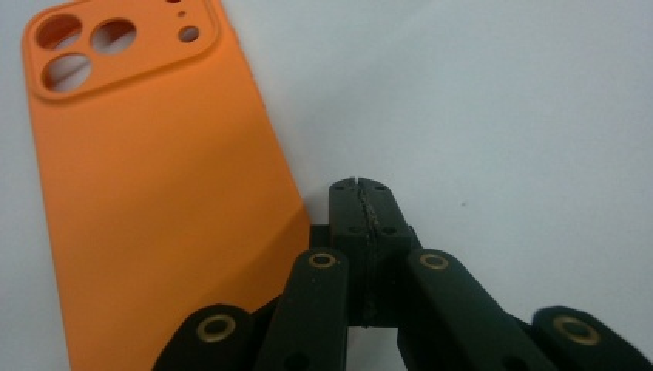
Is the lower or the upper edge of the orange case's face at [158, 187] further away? The upper edge
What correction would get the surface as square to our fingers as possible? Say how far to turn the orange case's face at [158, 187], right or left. Turn it left by 2°
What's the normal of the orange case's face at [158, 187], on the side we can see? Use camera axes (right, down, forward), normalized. x=0.02, y=-0.26, z=-0.97
